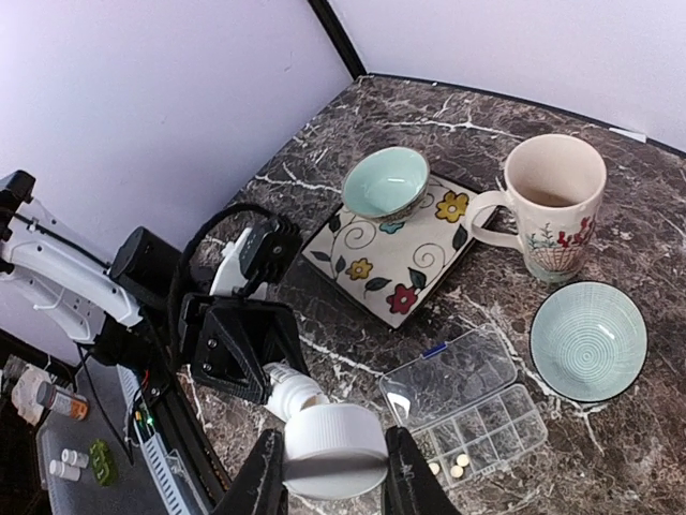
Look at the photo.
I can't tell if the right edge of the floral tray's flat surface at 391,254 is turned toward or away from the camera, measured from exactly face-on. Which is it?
toward

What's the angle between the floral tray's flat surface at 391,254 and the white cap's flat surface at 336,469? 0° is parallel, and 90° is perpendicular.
68°

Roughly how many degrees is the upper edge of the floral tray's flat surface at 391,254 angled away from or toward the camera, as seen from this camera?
35° away

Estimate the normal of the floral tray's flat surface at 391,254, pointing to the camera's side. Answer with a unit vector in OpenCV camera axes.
[-0.42, -0.54, -0.73]

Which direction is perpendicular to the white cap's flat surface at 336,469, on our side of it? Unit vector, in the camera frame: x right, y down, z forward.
[0.12, 0.42, -0.90]

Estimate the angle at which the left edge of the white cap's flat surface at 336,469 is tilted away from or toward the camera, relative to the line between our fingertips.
6° toward

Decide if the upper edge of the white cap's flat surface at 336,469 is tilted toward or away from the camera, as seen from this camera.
toward

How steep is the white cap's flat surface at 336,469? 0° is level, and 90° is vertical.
67°

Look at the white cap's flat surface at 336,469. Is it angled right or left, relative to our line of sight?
right

